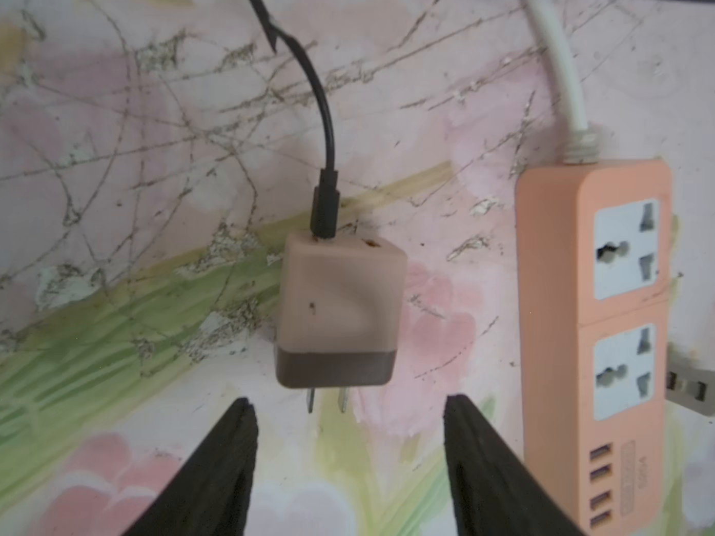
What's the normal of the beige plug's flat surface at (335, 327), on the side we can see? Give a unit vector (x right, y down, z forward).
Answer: [0.27, 0.28, -0.92]
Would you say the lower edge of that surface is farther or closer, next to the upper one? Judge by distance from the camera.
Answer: Farther.
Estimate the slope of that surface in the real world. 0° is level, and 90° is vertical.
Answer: 2°.
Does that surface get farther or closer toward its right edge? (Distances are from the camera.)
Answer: Farther.
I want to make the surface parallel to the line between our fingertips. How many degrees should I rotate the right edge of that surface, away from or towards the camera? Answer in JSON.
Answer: {"turn": "towards", "degrees": 14}
